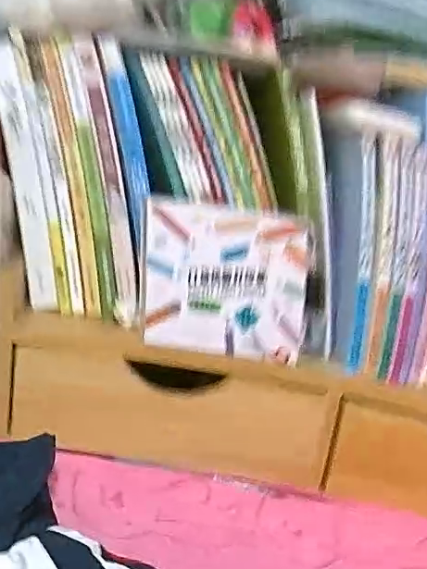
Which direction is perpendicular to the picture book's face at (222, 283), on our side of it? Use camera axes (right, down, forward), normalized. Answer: x=0.18, y=0.13, z=-0.98
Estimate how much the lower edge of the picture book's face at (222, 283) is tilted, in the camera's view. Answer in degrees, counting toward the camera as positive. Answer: -8
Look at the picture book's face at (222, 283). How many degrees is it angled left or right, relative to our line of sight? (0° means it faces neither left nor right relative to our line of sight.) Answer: Right by 11 degrees.
